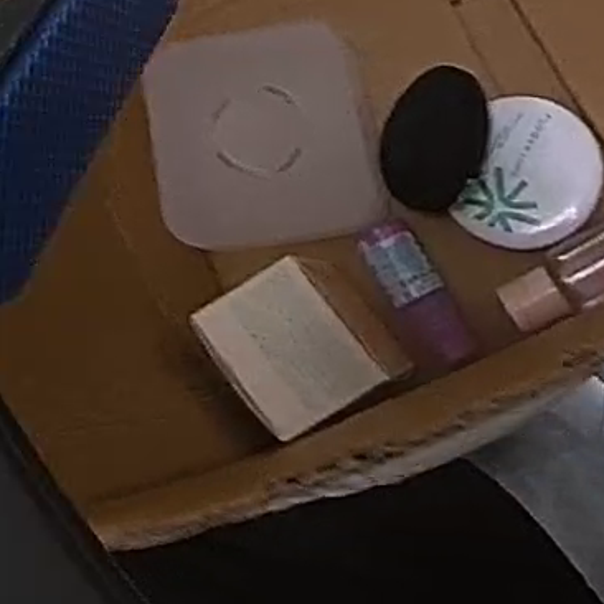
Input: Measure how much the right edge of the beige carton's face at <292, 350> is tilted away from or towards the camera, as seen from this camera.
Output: towards the camera by 17°
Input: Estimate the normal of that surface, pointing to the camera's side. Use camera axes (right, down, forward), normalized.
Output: [-0.28, -0.02, -0.96]
